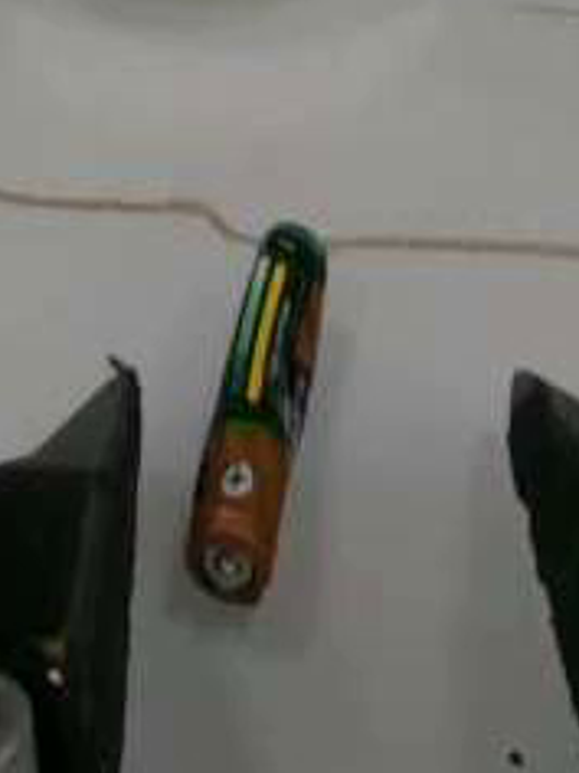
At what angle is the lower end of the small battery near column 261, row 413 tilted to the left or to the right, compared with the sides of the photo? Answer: Left by 13°.
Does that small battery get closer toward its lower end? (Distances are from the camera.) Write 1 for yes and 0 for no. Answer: 1
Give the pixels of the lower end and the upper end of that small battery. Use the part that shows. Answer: column 220, row 599 and column 303, row 227
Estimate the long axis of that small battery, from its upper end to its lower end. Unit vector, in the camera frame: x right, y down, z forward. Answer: (-0.20, 0.73, -0.65)
